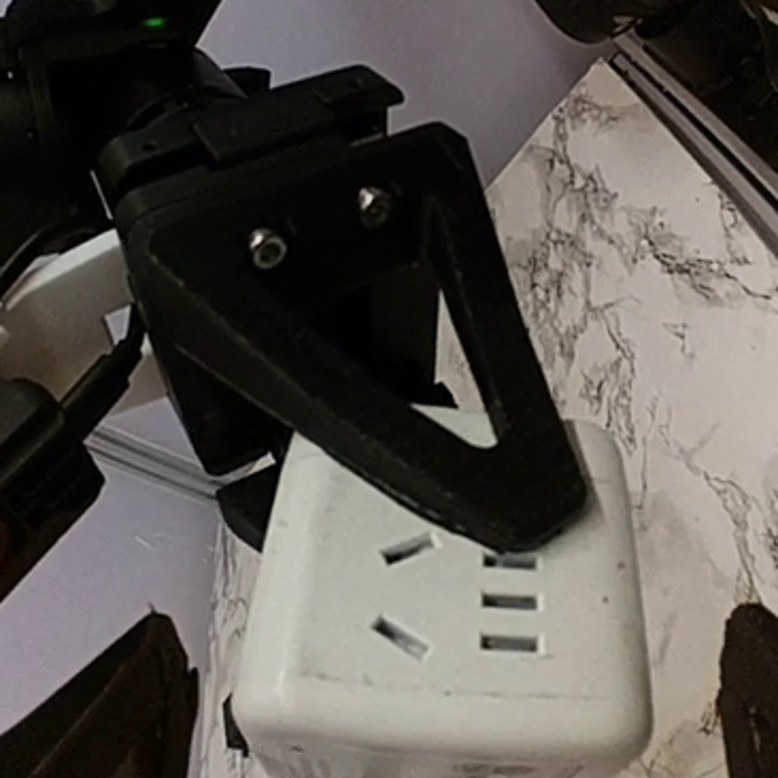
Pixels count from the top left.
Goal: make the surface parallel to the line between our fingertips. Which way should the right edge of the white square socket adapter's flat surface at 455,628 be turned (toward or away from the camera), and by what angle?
Turn it 7 degrees toward the camera
